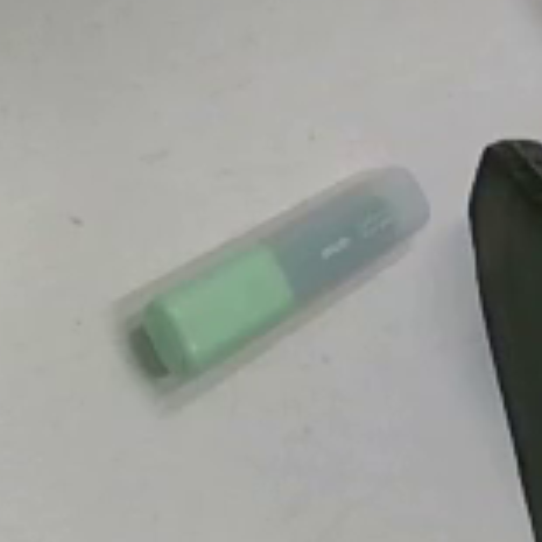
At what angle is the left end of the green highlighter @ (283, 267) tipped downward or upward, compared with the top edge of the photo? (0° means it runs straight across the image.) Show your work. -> Ends: left (145, 347); right (420, 187)
Result: 30 deg down
